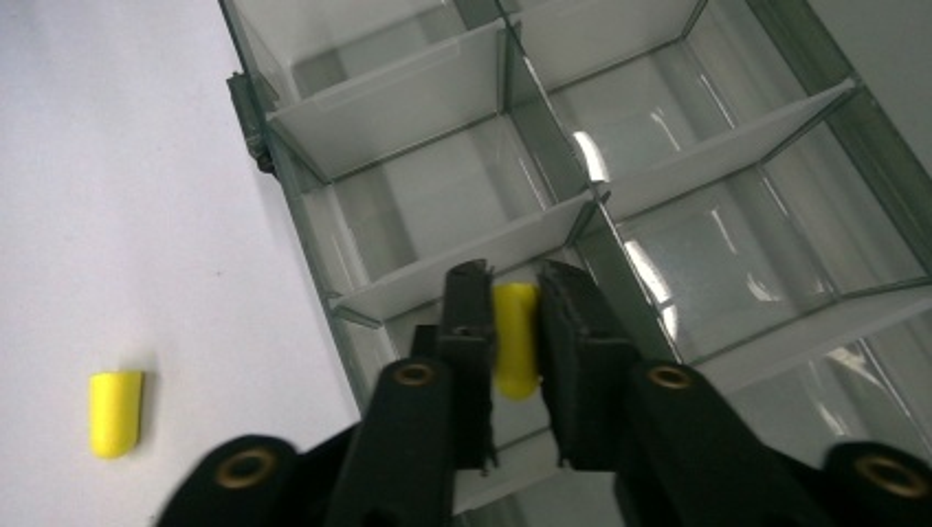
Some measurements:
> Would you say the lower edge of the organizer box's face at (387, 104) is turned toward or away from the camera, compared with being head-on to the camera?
Away.
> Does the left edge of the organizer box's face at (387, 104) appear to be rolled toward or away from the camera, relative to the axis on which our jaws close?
Toward.
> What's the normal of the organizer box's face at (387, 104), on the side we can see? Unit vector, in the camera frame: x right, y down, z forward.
(0.39, 0.90, -0.22)
